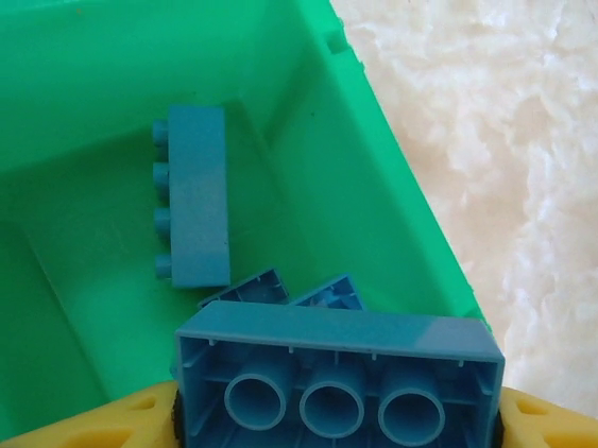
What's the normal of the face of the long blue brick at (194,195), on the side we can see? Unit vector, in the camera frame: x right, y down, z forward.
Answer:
x=0.23, y=-0.18, z=-0.96
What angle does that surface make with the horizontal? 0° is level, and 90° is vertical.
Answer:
2 deg
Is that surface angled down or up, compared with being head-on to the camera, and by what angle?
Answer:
up by 14 deg
